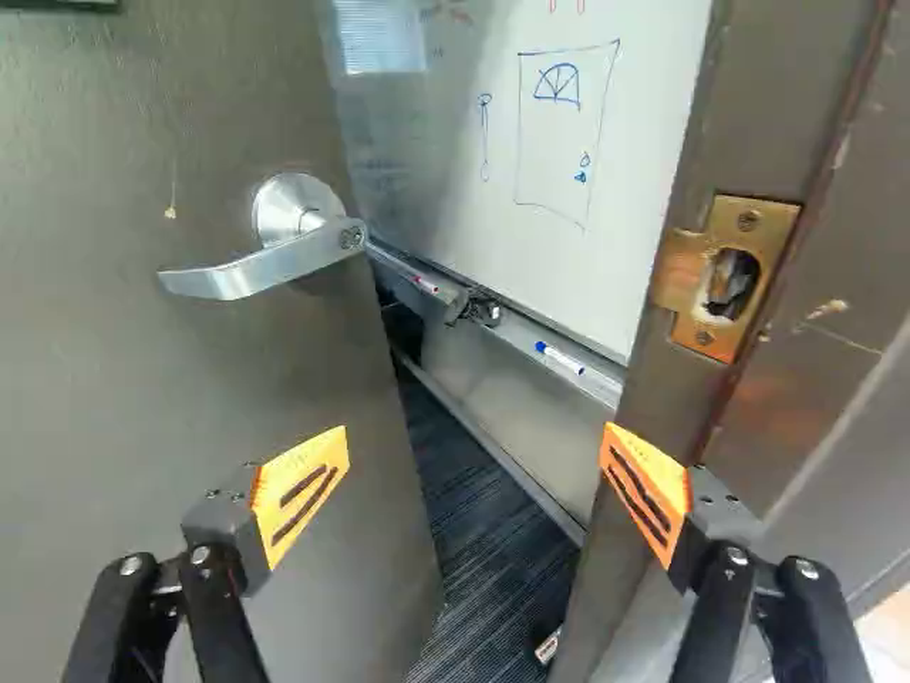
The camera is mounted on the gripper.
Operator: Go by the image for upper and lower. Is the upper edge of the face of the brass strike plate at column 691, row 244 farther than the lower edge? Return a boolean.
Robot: False
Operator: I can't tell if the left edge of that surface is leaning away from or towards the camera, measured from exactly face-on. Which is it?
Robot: Away
